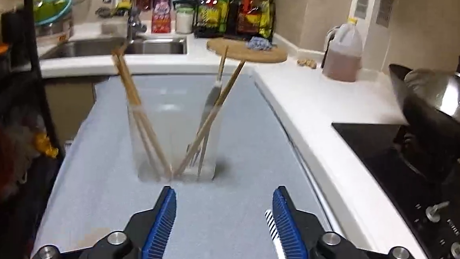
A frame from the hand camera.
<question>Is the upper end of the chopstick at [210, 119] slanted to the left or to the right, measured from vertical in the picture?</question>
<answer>Right</answer>
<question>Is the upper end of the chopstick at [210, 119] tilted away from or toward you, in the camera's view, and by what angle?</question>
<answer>30 degrees toward</answer>
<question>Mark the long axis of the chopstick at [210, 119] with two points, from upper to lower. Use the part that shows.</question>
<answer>[244, 60] and [176, 178]</answer>
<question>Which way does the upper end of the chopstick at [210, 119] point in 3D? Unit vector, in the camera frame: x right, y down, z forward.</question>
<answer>x=0.48, y=-0.75, z=-0.46</answer>
